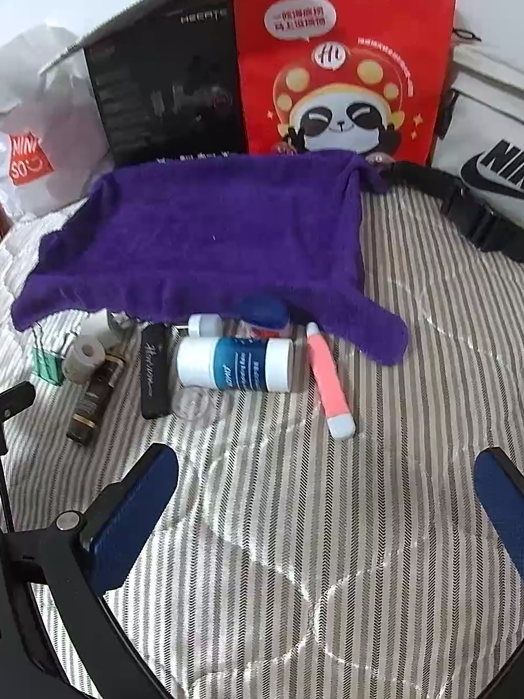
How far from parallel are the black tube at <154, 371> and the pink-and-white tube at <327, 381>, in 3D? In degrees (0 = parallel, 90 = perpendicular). 2 degrees.
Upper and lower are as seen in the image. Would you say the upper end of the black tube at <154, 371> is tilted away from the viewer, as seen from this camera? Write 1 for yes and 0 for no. 1
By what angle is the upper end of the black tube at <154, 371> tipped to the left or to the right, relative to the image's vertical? Left by 2 degrees.
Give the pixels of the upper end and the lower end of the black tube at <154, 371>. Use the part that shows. <154, 323> and <157, 419>
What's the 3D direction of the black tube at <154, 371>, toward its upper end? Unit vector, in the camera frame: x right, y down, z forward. x=-0.19, y=-0.82, z=0.54
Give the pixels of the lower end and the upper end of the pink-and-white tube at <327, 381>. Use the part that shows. <345, 439> and <310, 323>
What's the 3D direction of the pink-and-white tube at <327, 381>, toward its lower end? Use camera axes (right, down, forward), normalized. x=0.17, y=0.83, z=-0.53
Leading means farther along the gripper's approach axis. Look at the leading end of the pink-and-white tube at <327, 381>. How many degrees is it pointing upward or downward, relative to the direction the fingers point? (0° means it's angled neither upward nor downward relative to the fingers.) Up by 45 degrees.
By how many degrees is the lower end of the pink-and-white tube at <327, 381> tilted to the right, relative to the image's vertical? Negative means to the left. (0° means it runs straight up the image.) 17
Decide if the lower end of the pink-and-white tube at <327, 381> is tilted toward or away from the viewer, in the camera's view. Toward.
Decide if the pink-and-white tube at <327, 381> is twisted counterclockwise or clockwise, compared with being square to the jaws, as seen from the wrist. CCW.
